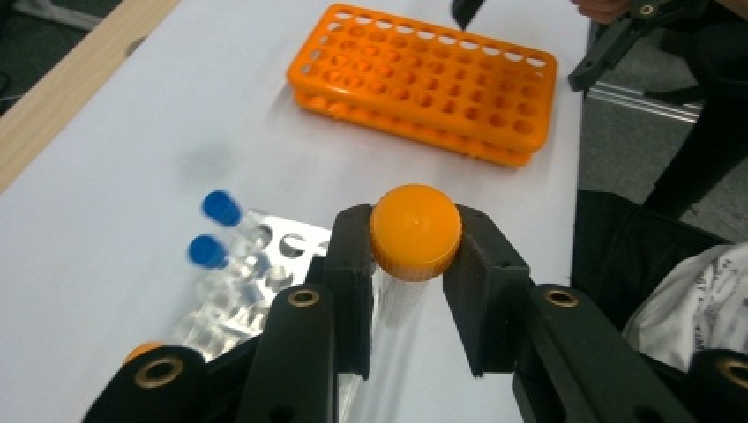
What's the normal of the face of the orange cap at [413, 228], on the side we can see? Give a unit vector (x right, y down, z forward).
(-0.03, -0.41, -0.91)
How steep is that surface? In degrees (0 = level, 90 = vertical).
4°
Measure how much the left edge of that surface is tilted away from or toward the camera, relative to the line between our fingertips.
away by 2°
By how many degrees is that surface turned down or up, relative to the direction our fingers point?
up by 42°
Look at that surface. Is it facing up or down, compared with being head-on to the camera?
up
